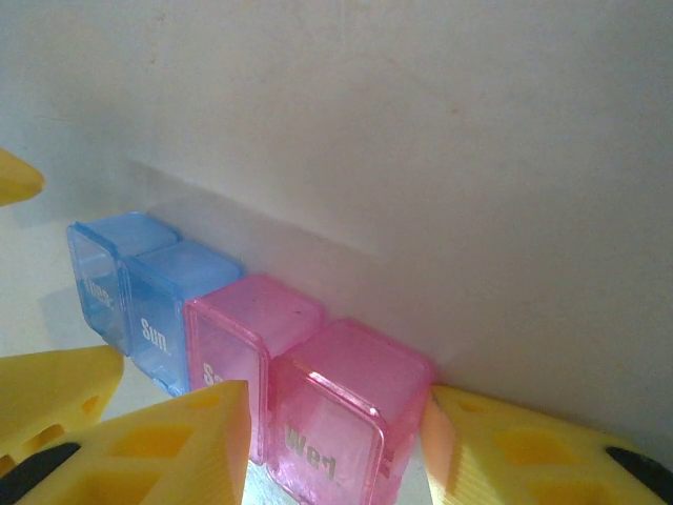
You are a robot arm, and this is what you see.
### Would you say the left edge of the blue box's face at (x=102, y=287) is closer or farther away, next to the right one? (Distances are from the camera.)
Farther away

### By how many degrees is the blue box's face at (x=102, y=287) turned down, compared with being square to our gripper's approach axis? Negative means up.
-6

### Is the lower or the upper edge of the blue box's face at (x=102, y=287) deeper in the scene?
The lower edge

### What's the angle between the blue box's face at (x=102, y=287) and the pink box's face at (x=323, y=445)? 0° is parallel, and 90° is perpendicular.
1°

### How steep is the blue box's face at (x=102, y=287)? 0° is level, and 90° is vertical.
2°

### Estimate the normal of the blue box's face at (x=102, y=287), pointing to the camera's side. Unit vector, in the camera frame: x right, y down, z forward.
(-0.57, 0.28, -0.77)

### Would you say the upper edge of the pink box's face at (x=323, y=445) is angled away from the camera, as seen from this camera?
No

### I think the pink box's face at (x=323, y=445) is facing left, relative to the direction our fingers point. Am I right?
Yes

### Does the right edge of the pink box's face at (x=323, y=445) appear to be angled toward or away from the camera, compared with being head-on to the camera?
Toward the camera

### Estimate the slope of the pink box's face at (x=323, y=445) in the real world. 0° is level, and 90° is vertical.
2°

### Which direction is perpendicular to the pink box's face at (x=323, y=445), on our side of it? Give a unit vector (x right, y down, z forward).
(-0.57, 0.30, -0.77)

